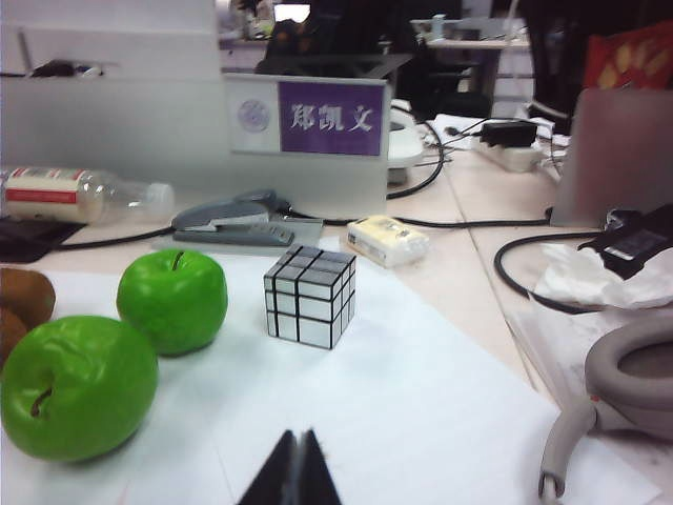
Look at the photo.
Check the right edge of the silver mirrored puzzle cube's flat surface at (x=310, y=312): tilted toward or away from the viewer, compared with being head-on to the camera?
Toward the viewer.
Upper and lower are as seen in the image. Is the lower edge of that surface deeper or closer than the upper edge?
Deeper.
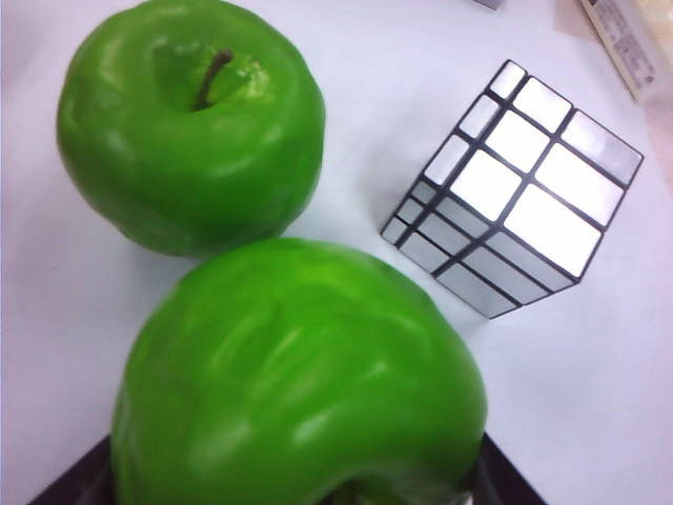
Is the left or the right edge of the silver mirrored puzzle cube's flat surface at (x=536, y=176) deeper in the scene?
The right edge.
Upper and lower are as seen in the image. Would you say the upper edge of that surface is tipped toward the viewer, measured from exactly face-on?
No.
